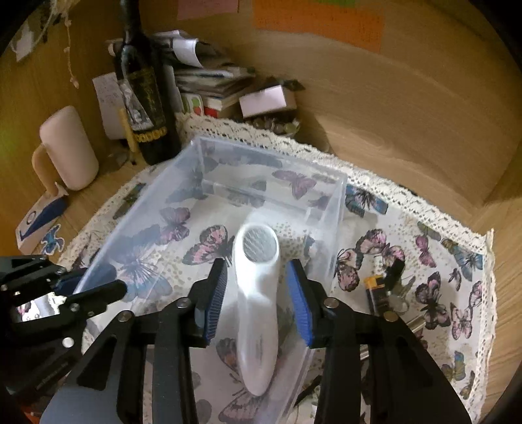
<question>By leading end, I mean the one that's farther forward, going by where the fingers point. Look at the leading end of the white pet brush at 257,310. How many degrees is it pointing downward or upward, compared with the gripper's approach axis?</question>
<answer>48 degrees upward.</answer>
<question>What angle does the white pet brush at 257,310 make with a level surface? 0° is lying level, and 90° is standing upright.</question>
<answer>10 degrees.</answer>
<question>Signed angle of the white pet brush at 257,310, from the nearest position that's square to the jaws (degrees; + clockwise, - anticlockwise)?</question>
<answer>0</answer>
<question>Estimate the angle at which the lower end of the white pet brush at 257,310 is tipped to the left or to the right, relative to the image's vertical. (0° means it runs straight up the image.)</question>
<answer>0 degrees.</answer>
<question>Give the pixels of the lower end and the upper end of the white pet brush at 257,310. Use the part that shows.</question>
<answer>257,396 and 256,222</answer>
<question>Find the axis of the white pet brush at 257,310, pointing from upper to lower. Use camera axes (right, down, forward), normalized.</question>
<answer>(0.02, 0.88, -0.48)</answer>
